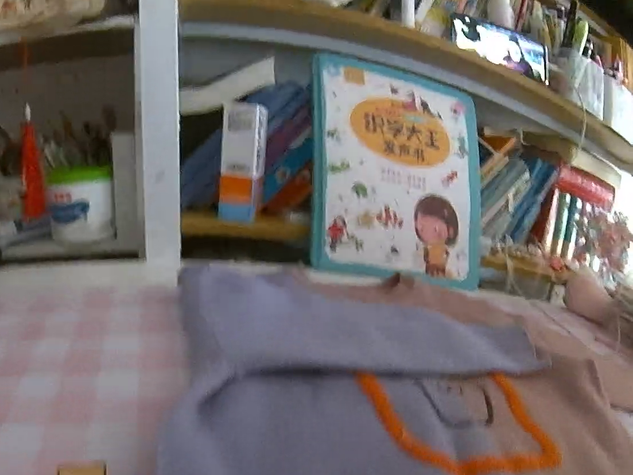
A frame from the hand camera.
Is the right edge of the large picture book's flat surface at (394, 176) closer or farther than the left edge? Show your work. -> Normal (right, down, forward): [0.29, -0.05, -0.95]
Result: Farther
